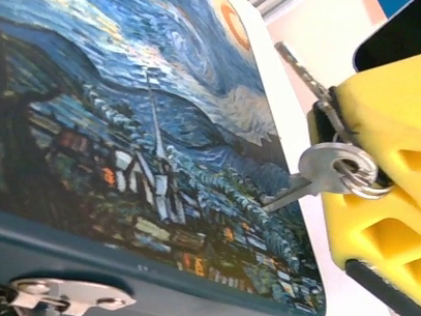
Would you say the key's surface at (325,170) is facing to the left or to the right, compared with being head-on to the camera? To the left
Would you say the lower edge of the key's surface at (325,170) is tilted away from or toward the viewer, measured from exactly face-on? Away from the viewer
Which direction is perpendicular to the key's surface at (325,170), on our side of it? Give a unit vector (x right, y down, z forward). [-0.60, 0.51, -0.62]
